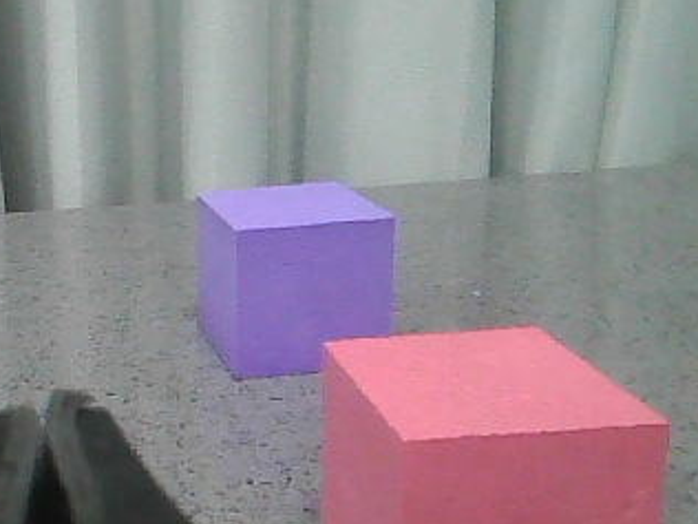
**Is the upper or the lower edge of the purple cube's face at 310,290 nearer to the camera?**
Upper.

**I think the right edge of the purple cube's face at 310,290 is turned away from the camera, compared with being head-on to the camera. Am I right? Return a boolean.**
True

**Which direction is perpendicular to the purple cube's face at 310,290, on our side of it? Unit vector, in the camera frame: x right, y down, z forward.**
(0.34, 0.30, -0.89)

